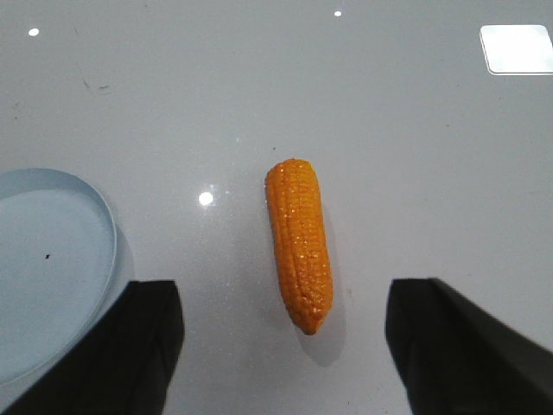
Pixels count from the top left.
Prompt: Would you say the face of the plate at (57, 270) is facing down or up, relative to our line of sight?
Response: Up

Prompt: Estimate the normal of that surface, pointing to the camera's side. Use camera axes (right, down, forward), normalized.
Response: (-0.06, -0.48, -0.87)

